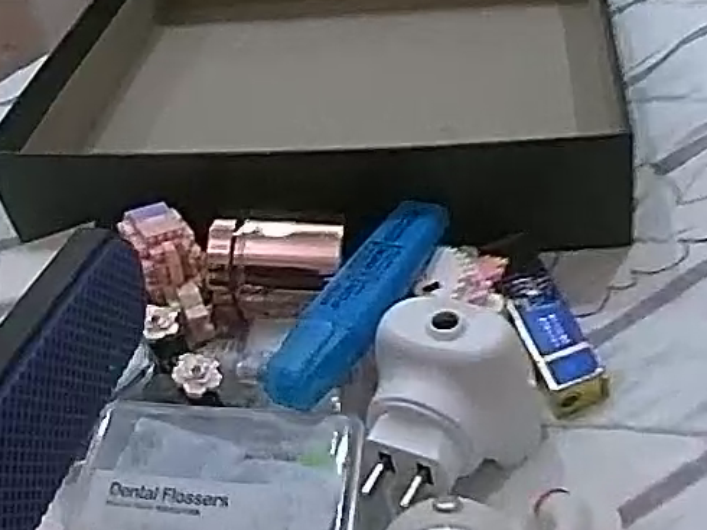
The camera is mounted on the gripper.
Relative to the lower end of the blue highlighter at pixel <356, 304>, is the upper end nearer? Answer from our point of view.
No.
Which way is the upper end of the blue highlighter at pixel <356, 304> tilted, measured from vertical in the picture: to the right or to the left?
Right.
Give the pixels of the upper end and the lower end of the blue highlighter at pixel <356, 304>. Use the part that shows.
<434, 200> and <278, 408>
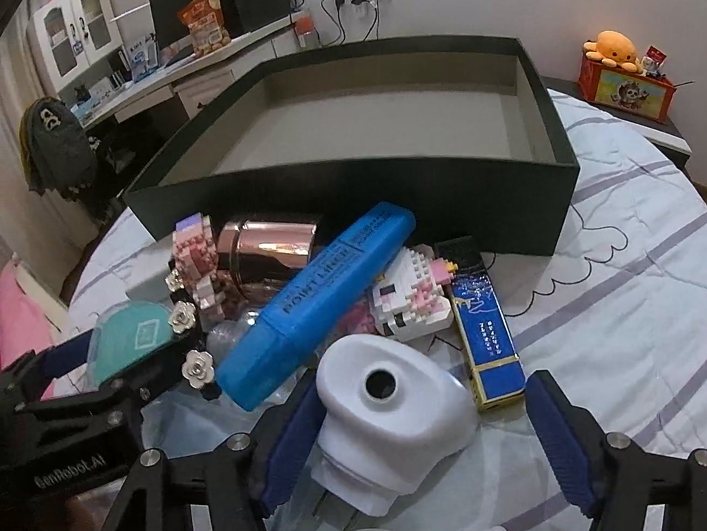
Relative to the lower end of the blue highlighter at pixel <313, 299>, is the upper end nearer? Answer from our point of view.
No.
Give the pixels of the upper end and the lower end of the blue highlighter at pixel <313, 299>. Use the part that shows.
<404, 206> and <229, 396>
